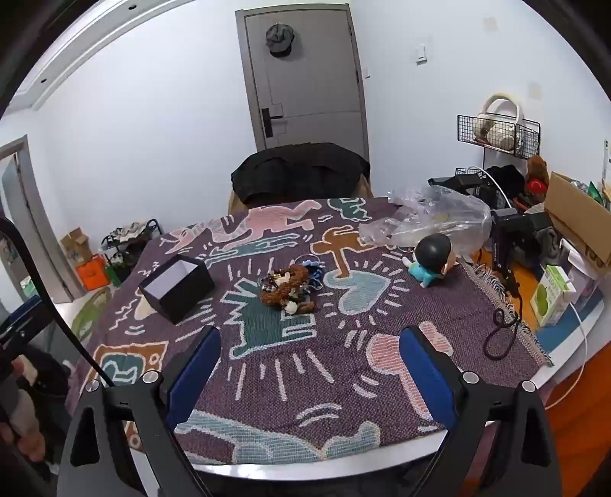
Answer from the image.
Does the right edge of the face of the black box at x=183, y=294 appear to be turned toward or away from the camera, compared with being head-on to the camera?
Away.

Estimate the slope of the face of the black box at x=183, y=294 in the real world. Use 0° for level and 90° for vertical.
90°.

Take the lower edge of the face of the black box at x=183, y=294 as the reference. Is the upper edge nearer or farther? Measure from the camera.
Nearer.

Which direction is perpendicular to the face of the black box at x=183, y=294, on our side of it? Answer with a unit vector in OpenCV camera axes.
x=0.87, y=0.15, z=-0.48

